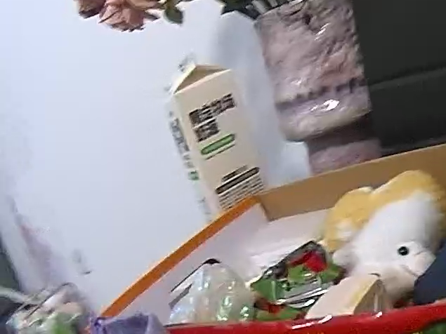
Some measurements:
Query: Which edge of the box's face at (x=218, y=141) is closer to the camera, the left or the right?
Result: The left edge.
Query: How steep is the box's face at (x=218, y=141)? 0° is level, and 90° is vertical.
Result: 89°.
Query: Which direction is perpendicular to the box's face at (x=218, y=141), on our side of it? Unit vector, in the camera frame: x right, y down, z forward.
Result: [0.25, -0.02, -0.97]
